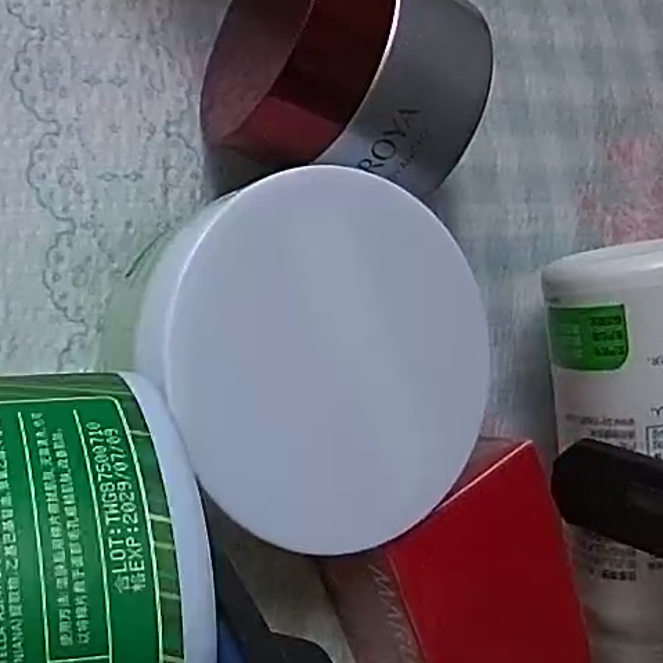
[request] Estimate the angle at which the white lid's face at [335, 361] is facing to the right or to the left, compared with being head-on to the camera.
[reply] 31° right
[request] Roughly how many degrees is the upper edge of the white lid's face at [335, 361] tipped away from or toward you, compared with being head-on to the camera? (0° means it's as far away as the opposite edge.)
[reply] 2° away
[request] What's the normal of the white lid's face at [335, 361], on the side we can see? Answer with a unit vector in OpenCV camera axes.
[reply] [0.50, -0.06, -0.86]
